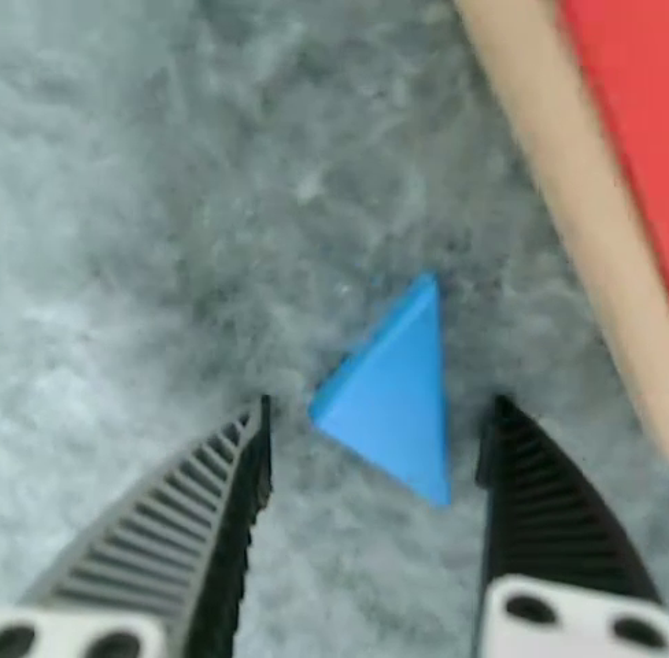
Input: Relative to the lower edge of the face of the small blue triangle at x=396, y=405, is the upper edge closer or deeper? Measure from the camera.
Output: closer
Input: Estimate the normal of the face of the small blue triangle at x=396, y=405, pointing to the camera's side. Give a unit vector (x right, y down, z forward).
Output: [0.02, 0.35, -0.94]
